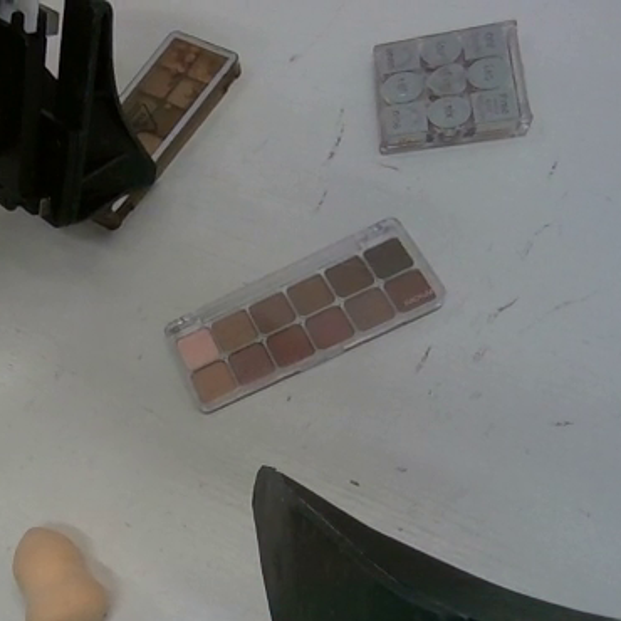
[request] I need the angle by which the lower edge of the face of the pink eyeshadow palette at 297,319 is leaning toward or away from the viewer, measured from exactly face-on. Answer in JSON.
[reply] {"direction": "toward", "degrees": 25}
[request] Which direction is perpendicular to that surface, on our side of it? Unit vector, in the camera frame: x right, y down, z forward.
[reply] (-0.04, -0.44, -0.90)
